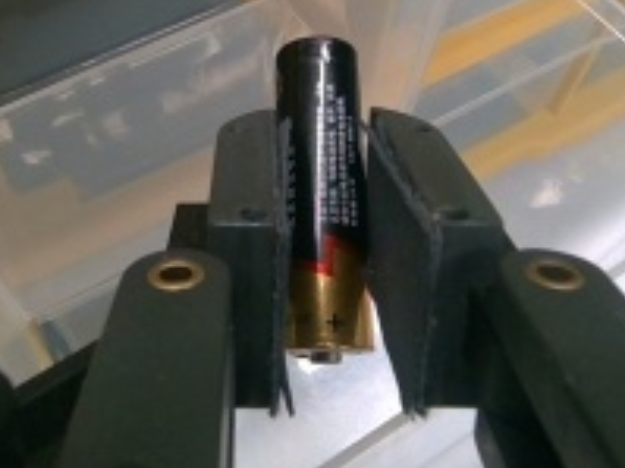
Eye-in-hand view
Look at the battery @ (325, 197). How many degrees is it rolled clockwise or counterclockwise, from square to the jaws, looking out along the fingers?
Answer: 0 degrees.
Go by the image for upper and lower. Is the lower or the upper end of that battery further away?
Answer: Upper.
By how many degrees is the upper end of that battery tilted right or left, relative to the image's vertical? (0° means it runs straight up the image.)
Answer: 2 degrees left.
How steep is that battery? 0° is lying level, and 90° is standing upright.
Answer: 14 degrees.
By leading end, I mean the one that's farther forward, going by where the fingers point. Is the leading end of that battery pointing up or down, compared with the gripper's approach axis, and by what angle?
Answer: 51 degrees up.
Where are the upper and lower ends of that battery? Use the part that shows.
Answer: (318, 38) and (332, 362)
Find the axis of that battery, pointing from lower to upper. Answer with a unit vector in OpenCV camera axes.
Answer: (-0.03, -0.97, 0.22)
